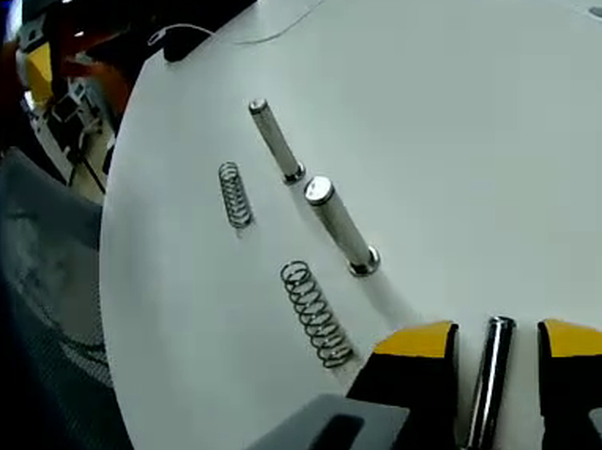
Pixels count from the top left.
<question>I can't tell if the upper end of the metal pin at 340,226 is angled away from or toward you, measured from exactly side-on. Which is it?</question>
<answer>toward</answer>
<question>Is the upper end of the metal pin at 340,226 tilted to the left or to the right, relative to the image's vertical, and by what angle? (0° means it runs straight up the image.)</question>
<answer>left by 32°</answer>
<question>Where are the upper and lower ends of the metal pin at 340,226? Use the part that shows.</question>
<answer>311,178 and 371,273</answer>
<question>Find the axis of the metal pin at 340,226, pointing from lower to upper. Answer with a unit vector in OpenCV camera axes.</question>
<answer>(-0.43, -0.53, -0.73)</answer>
